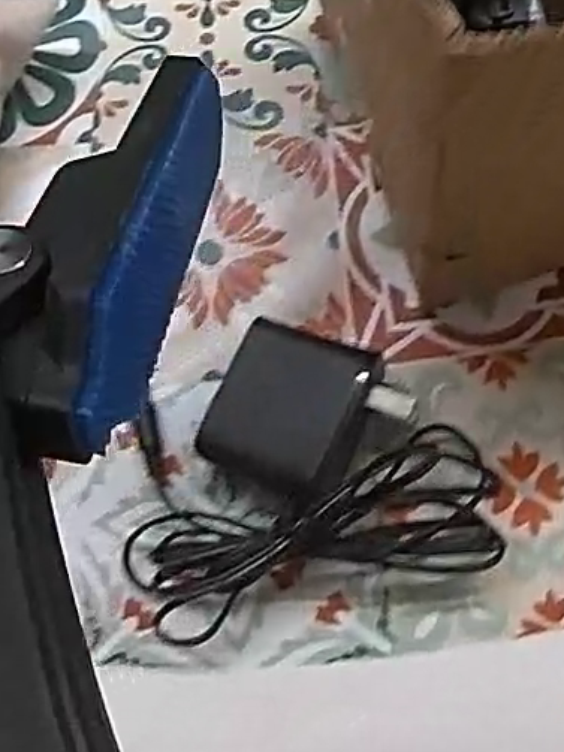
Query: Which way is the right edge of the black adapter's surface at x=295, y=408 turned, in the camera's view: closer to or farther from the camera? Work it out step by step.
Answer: Normal (right, down, forward): x=-0.17, y=-0.33, z=-0.93
Result: closer
